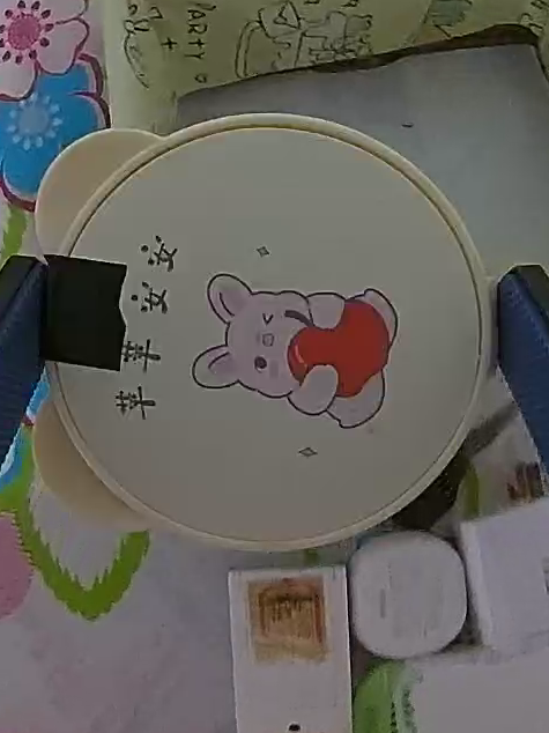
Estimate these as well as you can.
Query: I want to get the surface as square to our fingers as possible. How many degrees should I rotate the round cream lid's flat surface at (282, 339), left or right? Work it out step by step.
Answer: Normal (right, down, forward): (0.04, 0.12, -0.99)
Fingers: (-0.02, -0.62, 0.78)
Result: turn it 1 deg left
